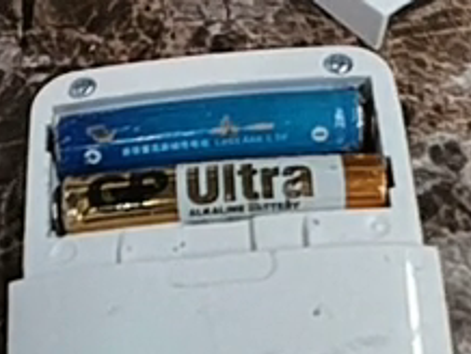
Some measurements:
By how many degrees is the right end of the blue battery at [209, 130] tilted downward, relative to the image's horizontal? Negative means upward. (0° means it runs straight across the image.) -5
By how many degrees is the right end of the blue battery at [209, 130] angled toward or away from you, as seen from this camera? 2° toward me.
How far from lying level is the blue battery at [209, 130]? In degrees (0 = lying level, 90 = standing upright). 1°.
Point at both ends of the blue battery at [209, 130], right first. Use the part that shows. [364, 121] and [54, 150]
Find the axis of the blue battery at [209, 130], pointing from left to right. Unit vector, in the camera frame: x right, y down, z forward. [1.00, -0.08, -0.01]
